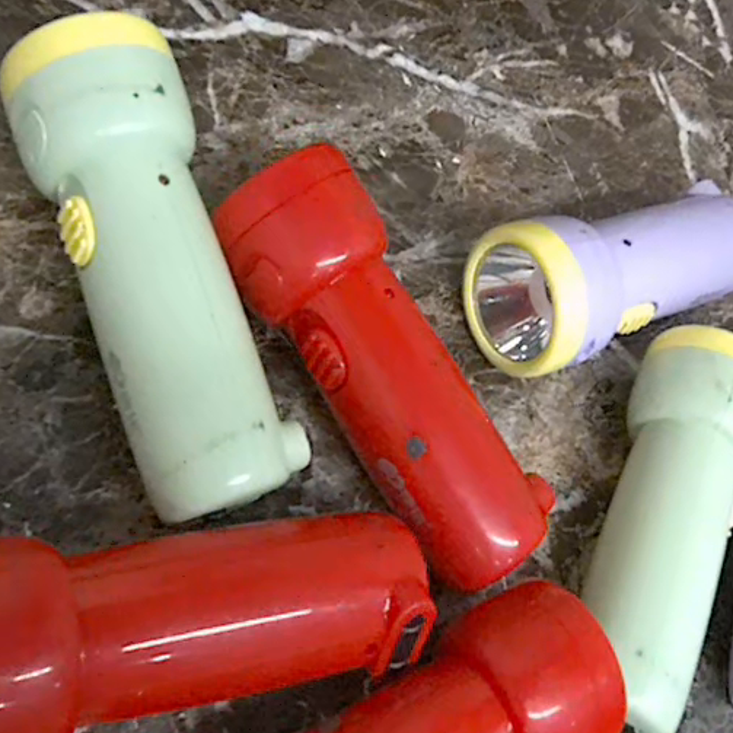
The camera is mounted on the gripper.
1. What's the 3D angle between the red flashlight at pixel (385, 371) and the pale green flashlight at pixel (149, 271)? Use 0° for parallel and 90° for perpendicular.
16 degrees
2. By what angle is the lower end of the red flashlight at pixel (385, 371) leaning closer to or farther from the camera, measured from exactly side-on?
1 degree farther from the camera
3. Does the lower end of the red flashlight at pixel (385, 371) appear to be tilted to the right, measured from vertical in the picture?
Yes
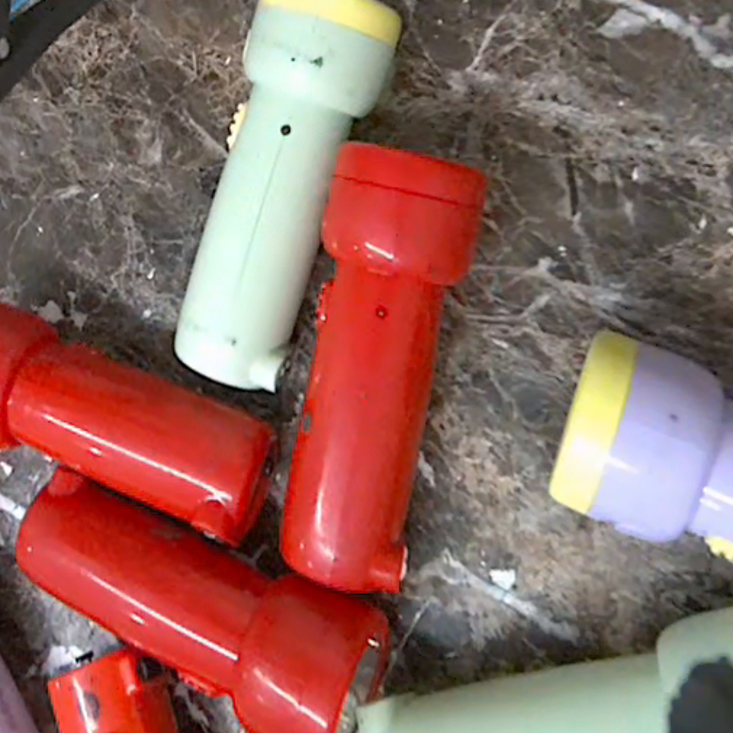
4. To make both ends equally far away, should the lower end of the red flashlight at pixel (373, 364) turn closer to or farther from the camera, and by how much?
Turn it 9 degrees closer to the camera
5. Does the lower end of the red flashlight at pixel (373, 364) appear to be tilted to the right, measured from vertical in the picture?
No
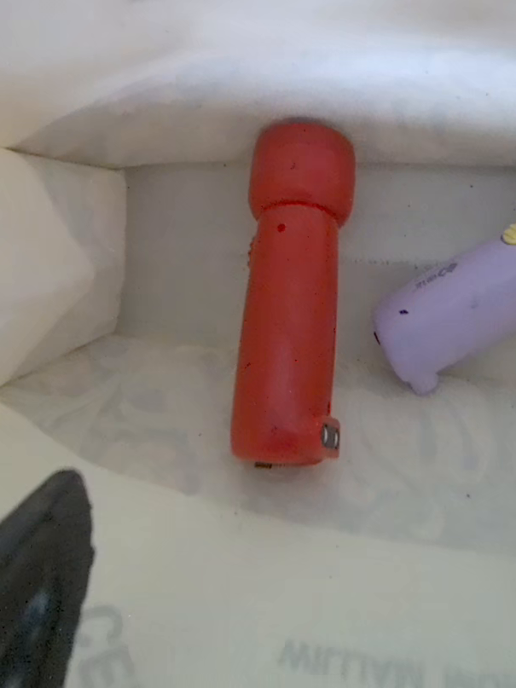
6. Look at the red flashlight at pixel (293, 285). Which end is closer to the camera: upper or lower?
The lower end
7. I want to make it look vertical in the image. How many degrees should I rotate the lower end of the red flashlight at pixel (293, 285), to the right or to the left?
Turn it 5 degrees to the right
